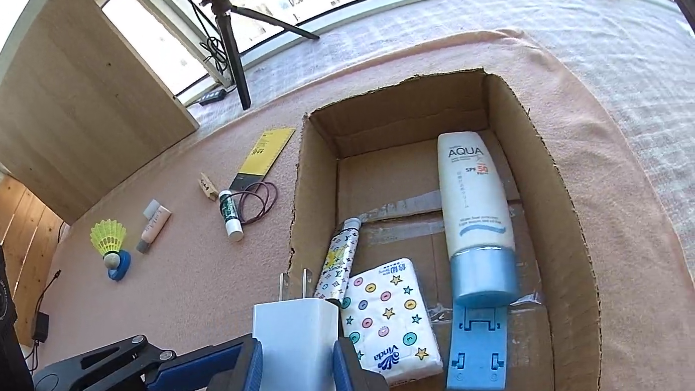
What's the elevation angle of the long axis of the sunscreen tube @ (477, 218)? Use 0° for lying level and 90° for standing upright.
3°
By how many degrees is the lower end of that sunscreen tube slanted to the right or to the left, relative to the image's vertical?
right by 10°
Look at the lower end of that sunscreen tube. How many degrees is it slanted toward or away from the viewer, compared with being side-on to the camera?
toward by 37°
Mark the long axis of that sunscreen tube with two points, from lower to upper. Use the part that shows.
(487, 307) and (457, 130)
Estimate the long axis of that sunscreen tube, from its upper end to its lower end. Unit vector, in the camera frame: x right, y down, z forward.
(-0.07, 0.78, -0.62)
